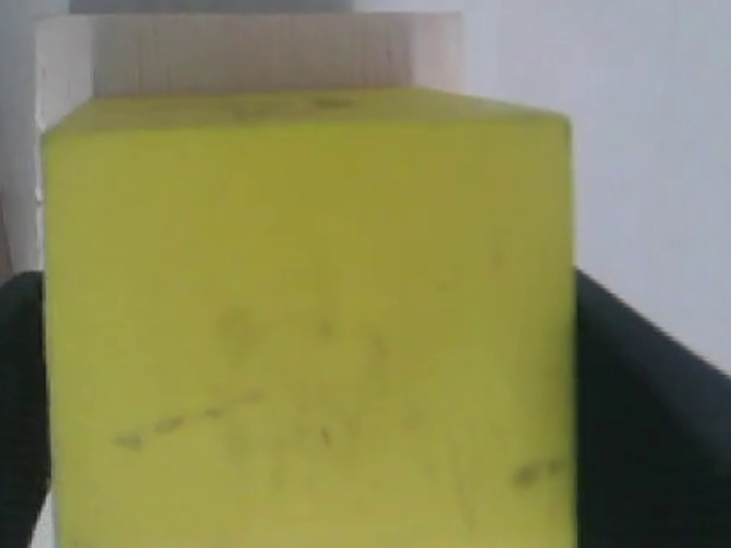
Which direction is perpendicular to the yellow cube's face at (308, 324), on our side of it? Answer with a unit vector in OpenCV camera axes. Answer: x=0.25, y=0.20, z=-0.95
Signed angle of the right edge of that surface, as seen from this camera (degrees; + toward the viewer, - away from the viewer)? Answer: -11
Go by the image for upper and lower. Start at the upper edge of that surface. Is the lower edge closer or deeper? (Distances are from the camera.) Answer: Deeper.
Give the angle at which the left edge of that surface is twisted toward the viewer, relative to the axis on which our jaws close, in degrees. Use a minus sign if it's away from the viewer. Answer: 8
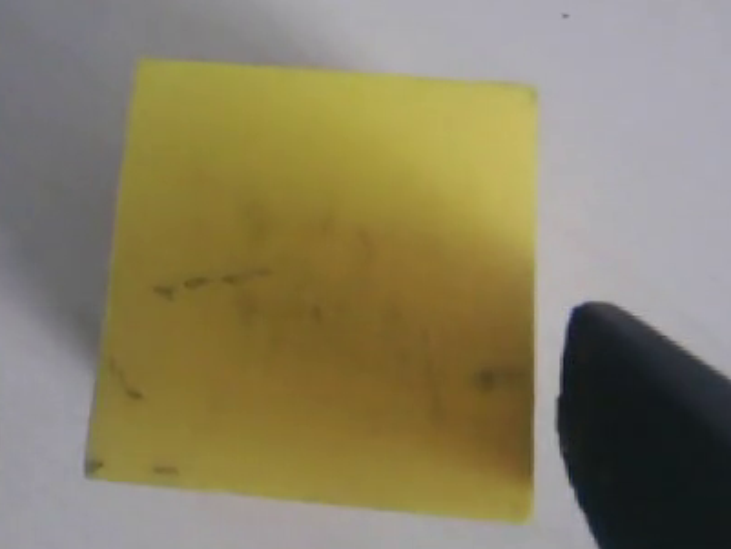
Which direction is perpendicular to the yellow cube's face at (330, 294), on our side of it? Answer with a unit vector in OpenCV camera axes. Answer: x=0.05, y=-0.09, z=-0.99
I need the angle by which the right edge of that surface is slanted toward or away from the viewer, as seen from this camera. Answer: Away from the viewer by 1°.
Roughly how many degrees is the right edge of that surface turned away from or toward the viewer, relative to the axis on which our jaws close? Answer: Toward the viewer by 5°.
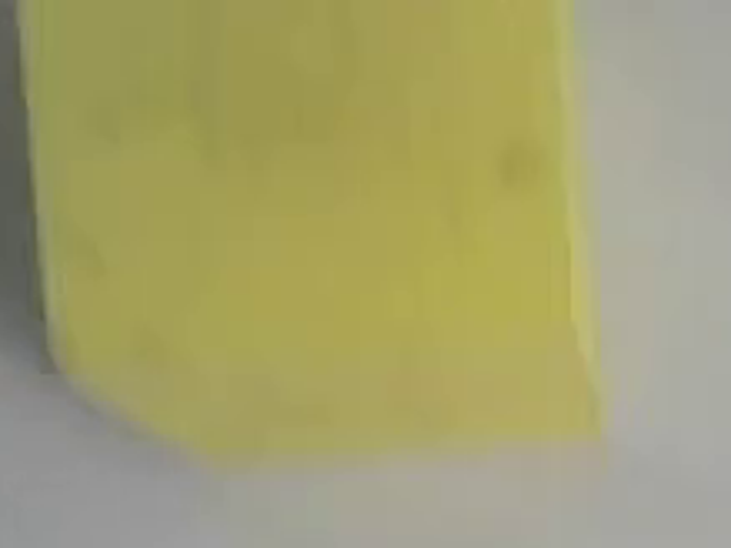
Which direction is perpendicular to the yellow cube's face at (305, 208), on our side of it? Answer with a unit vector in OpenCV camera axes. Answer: x=-0.19, y=-0.18, z=-0.96
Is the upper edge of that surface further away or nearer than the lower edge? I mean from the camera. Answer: Further away.
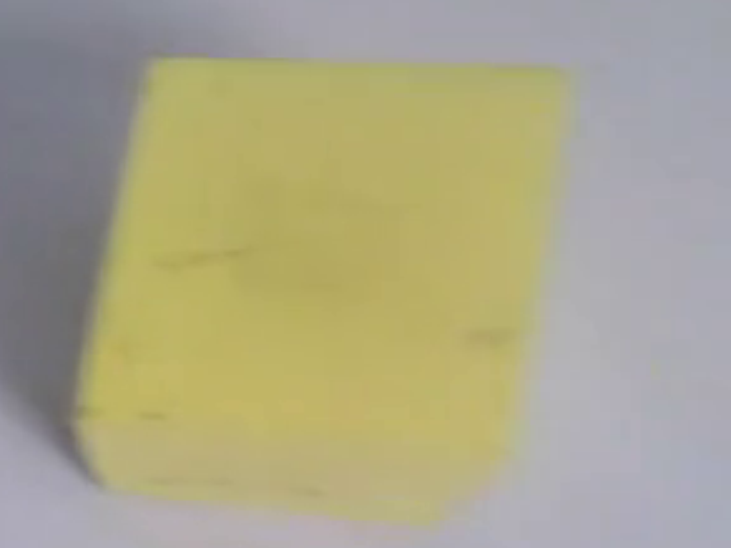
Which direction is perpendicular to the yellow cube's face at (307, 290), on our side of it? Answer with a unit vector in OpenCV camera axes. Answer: x=0.10, y=-0.33, z=-0.94
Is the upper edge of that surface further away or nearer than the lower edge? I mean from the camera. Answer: Further away.
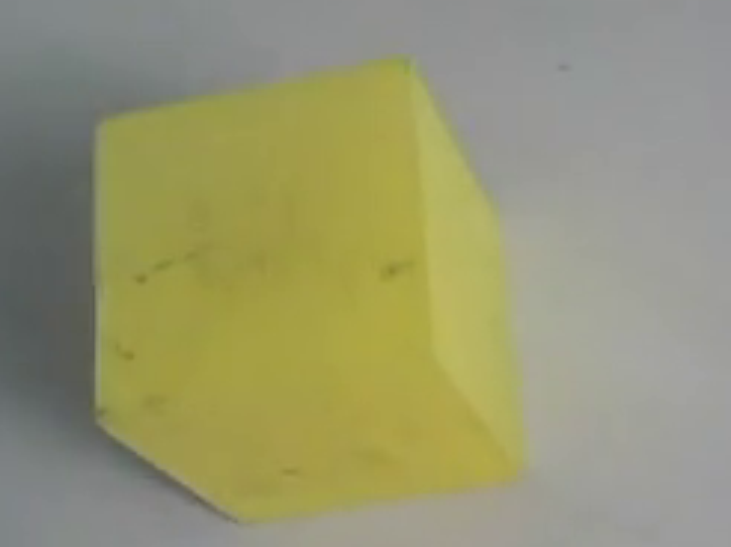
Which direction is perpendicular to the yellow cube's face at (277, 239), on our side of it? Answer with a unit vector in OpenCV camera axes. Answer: x=-0.33, y=-0.46, z=-0.83
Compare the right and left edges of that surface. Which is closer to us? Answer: The right edge.
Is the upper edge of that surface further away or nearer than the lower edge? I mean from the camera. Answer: Further away.
